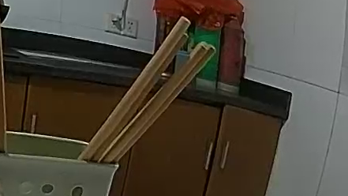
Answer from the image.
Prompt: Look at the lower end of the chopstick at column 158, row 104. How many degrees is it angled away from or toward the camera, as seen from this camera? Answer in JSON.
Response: {"direction": "away", "degrees": 12}

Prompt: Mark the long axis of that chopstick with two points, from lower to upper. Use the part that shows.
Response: column 103, row 164 and column 210, row 44

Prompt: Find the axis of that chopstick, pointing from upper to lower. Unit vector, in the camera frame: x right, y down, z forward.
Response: (-0.68, 0.71, 0.16)

